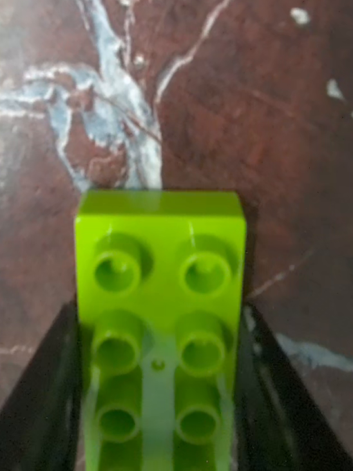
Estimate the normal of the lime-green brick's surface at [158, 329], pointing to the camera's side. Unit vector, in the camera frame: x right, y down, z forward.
x=0.04, y=0.49, z=-0.87
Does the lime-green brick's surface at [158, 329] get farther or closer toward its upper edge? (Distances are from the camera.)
Closer
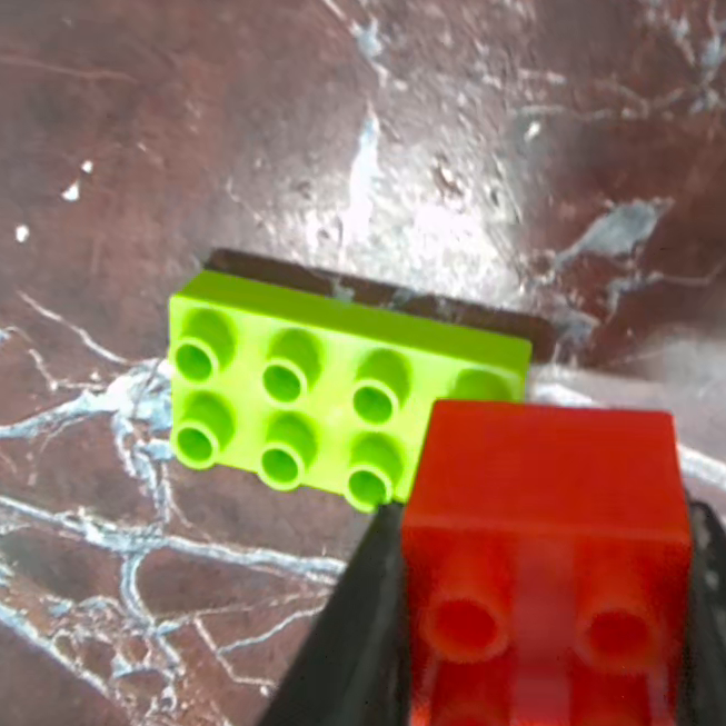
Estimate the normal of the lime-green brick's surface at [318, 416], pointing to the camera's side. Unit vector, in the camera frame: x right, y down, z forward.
x=-0.35, y=0.49, z=-0.79
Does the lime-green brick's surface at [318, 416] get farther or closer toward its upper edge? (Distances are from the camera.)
Closer
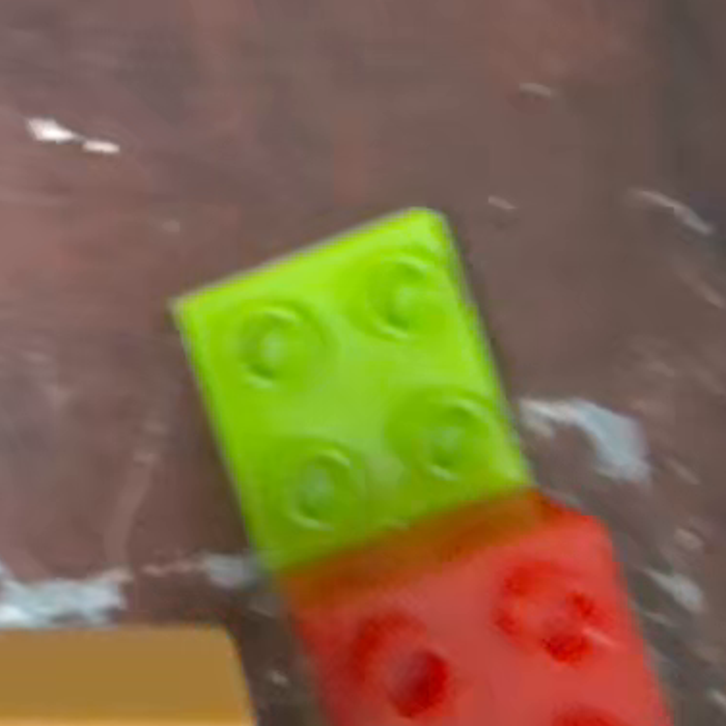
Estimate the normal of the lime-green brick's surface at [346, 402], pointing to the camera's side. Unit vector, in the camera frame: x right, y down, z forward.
x=0.25, y=0.03, z=-0.97
